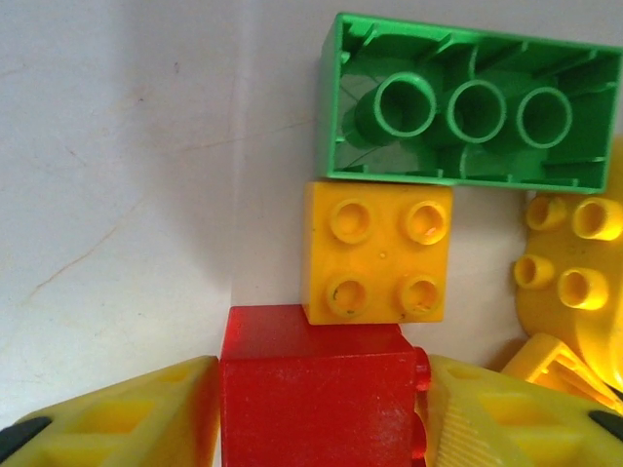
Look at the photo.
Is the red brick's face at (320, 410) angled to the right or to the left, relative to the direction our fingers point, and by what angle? right by 8 degrees
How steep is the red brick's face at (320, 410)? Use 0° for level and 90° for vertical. 3 degrees
